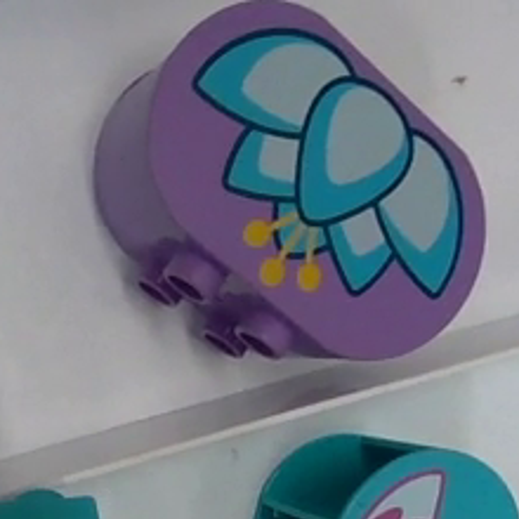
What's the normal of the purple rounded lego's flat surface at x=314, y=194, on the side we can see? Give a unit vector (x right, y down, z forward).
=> [0.42, -0.06, -0.91]
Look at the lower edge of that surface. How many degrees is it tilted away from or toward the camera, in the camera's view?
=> 7° toward
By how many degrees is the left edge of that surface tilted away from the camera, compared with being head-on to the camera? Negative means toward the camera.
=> -28
